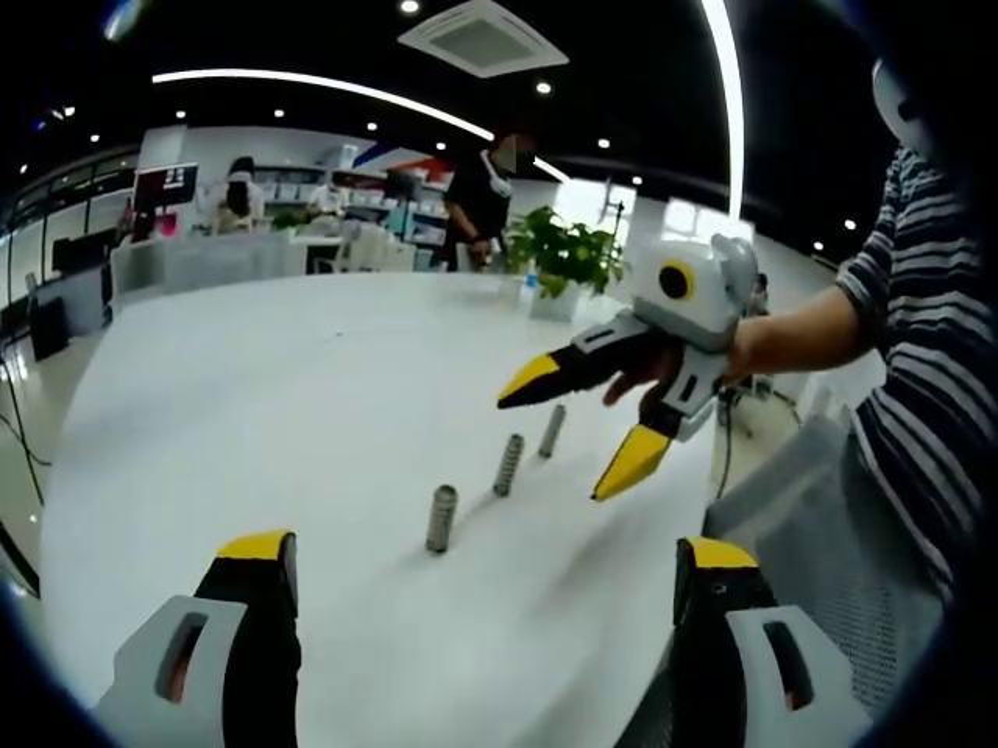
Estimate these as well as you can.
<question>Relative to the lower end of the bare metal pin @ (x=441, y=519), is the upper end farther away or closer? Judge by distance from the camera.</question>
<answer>closer</answer>
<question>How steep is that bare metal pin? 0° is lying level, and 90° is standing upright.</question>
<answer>84°</answer>
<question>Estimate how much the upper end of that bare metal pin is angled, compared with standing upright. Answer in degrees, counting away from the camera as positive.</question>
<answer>5</answer>
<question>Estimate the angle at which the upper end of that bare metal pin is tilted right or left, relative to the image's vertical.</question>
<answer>right by 12°</answer>
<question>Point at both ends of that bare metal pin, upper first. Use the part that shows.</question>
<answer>(x=449, y=485) and (x=434, y=552)</answer>
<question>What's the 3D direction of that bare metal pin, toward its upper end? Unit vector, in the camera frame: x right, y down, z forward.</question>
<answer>[0.24, -0.92, -0.31]</answer>
